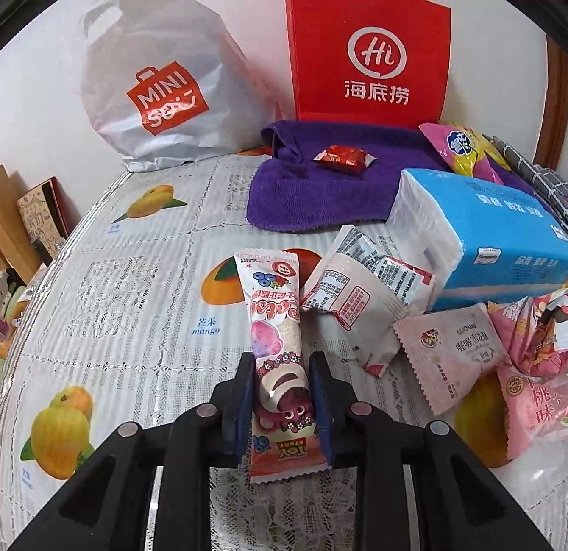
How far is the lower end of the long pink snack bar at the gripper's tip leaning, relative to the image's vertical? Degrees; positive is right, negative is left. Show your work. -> Ends: lower [290, 479]; upper [267, 247]
Result: 6
